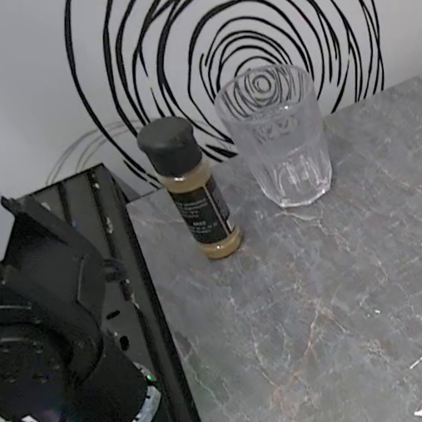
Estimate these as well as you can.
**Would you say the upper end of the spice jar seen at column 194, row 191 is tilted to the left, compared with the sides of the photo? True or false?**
true

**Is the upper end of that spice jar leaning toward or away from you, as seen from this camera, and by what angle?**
toward me by 30°

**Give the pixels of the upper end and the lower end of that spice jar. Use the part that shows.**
column 156, row 119 and column 229, row 256

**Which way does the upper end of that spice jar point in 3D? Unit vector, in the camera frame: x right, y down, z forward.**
x=-0.37, y=-0.77, z=-0.52

